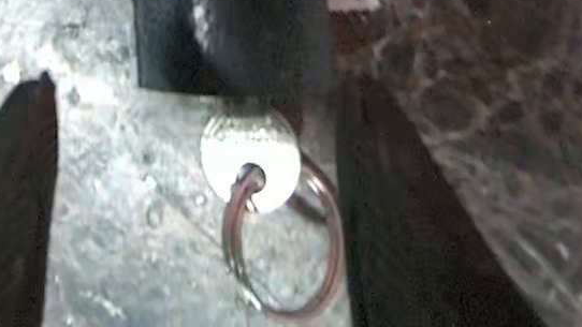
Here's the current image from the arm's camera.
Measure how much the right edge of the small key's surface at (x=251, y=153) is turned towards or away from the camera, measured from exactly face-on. 5 deg towards
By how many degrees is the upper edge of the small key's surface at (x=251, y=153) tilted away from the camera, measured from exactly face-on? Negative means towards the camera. -27
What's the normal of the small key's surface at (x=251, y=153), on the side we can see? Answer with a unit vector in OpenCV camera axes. (-0.03, 0.47, -0.88)
